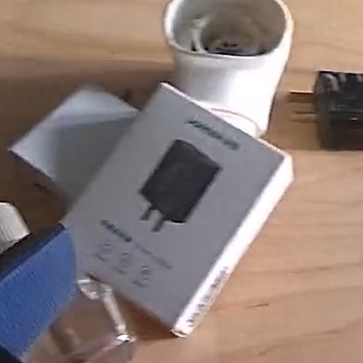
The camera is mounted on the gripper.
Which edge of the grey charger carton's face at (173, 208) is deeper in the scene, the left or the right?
left
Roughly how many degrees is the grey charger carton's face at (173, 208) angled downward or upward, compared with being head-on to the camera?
up by 17°
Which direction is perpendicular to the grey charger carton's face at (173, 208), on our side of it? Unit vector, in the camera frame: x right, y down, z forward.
x=-0.16, y=-0.32, z=-0.93
